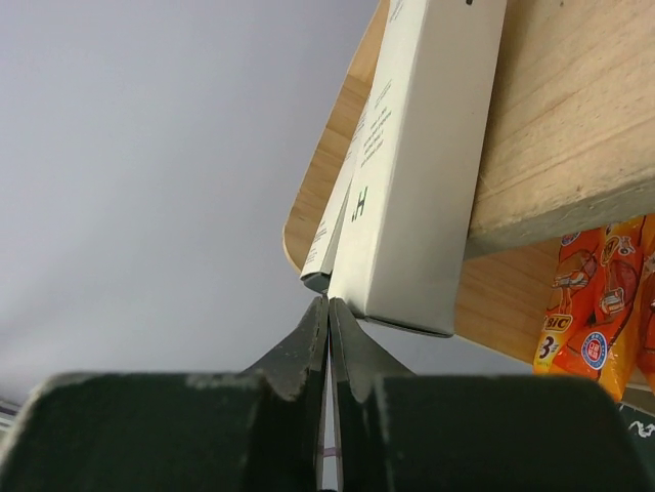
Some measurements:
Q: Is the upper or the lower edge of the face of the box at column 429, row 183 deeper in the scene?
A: the upper edge
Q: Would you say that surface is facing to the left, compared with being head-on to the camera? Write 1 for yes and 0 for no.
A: 0
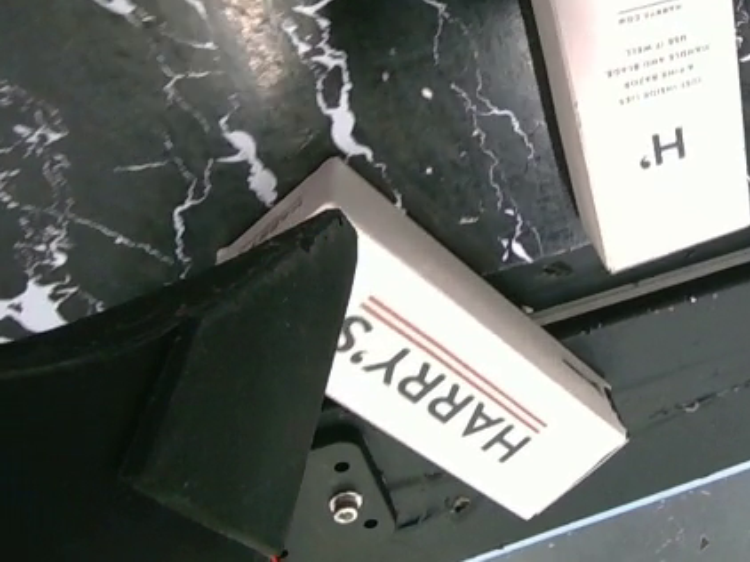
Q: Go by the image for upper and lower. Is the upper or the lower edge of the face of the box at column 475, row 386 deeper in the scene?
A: the lower edge
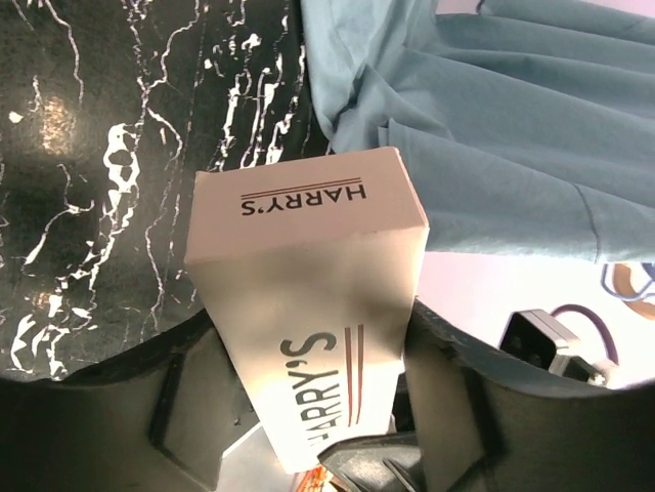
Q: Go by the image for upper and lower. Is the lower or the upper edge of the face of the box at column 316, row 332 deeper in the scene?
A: the lower edge
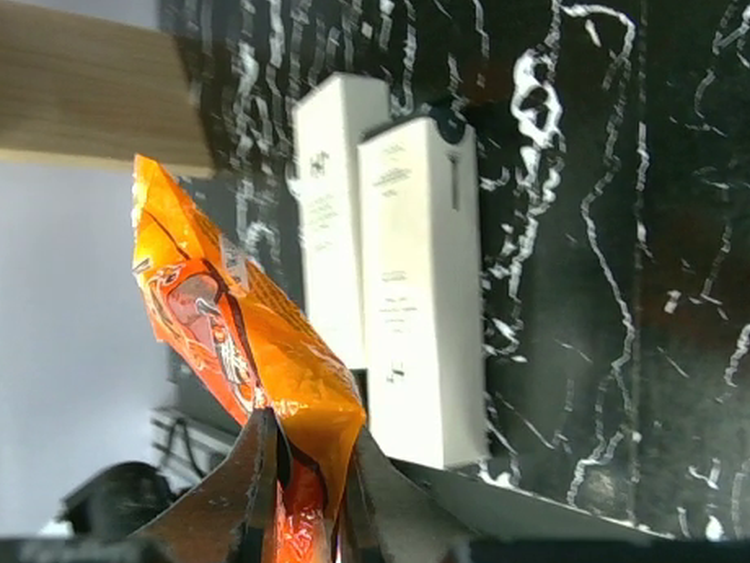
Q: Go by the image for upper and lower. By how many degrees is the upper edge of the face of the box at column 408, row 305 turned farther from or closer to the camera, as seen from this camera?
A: 3° closer to the camera
